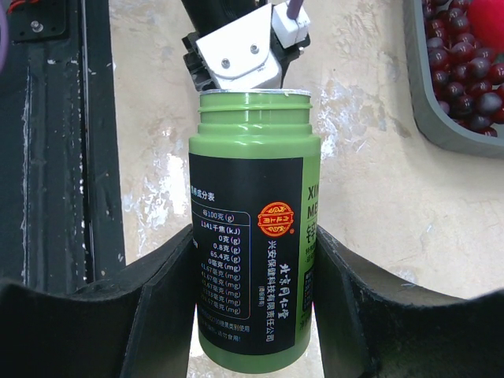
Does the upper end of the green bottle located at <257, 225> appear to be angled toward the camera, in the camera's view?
yes
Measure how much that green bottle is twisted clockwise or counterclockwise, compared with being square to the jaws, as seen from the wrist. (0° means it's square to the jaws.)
counterclockwise by 1°
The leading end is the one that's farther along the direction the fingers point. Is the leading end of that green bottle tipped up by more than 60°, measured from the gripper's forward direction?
no
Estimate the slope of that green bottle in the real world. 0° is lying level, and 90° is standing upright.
28°
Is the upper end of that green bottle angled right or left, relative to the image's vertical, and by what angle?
left by 1°
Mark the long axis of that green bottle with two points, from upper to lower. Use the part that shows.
<255, 90> and <259, 373>
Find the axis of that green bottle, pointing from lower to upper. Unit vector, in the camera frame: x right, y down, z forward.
[-0.02, -0.98, -0.19]
